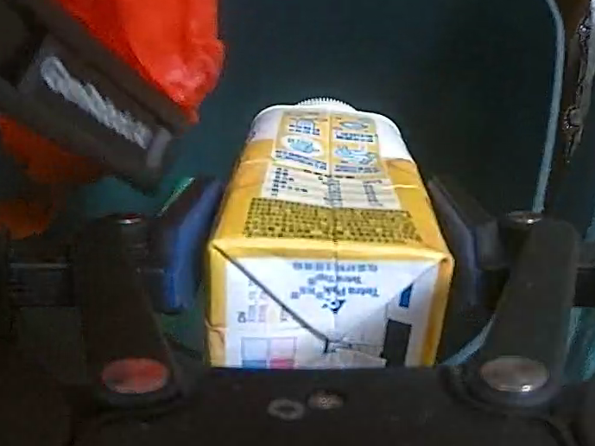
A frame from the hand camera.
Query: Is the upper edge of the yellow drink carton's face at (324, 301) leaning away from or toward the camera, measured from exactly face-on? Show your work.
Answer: Normal (right, down, forward): [-0.03, 0.44, -0.90]
Result: Toward.
